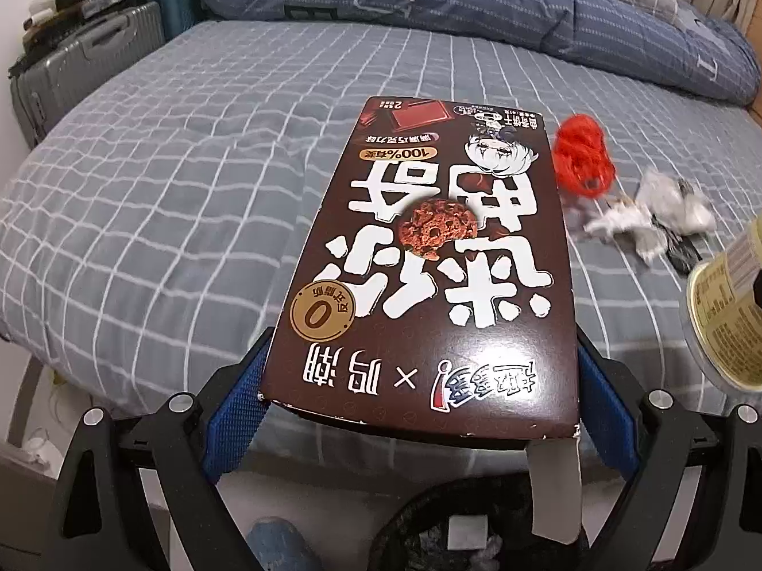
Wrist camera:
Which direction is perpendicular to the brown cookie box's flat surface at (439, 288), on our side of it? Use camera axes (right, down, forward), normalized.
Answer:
(-0.10, -0.49, -0.87)
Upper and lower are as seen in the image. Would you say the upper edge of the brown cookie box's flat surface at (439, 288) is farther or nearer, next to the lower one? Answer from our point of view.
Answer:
farther
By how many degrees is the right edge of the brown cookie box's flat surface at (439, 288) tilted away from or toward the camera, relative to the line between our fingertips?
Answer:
2° toward the camera
